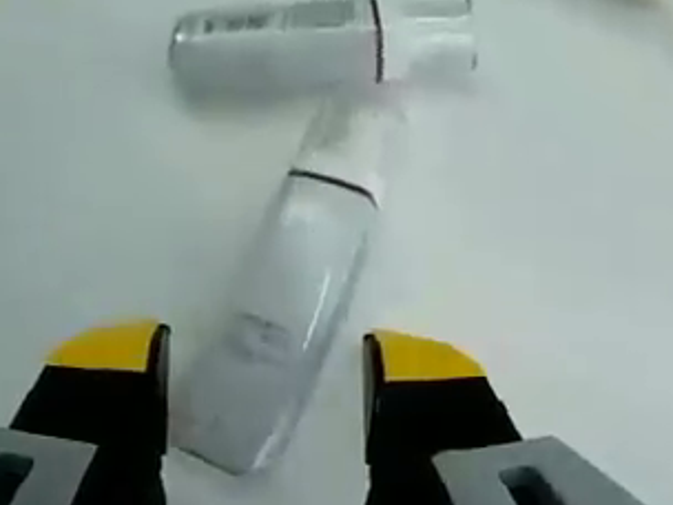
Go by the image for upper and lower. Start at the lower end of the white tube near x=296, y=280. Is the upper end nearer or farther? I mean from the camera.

Farther.

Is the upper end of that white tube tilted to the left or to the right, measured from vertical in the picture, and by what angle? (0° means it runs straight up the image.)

21° to the right.

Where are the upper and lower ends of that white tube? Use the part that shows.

x=366, y=86 and x=217, y=467

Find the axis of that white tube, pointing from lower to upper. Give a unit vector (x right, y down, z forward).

x=0.29, y=-0.88, z=0.38

